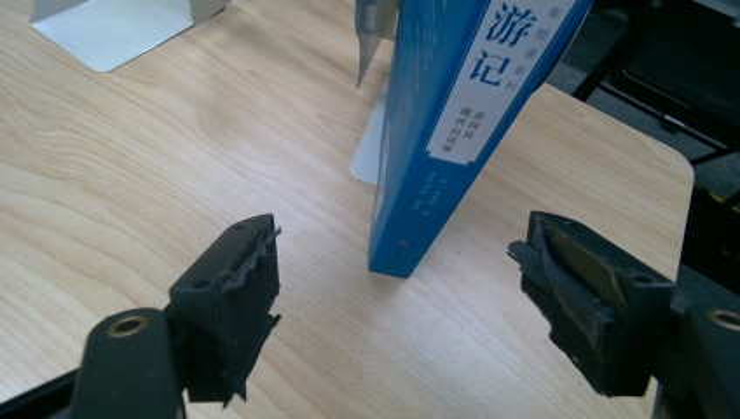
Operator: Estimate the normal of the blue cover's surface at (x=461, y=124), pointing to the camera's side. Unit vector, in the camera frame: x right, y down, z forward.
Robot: x=-0.18, y=0.83, z=-0.53
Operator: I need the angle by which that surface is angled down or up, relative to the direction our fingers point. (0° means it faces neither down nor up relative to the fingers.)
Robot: Down by 39 degrees
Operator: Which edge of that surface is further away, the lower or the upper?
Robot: The lower edge
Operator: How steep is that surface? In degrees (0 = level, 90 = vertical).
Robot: 89 degrees
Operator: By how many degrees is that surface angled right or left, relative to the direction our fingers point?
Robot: Left by 14 degrees
